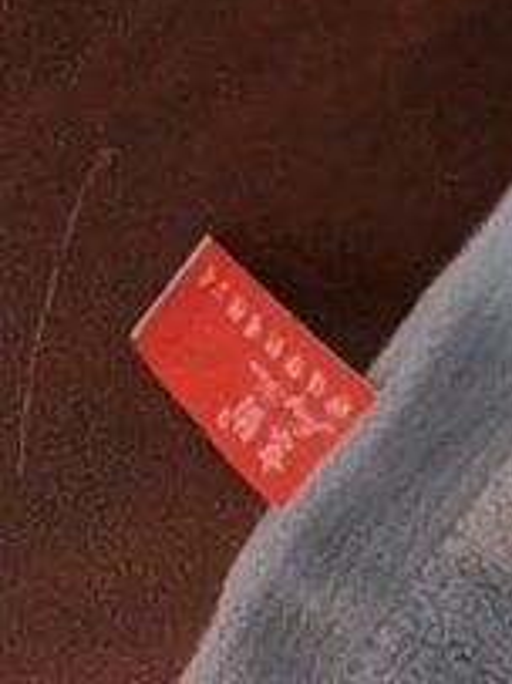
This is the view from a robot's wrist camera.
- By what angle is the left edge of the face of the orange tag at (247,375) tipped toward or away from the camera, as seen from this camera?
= away by 51 degrees
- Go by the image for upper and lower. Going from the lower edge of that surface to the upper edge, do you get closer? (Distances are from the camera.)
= nope
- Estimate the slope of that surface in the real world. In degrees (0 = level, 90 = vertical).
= 31 degrees
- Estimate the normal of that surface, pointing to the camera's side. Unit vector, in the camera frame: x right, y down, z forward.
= (-0.76, -0.18, -0.62)
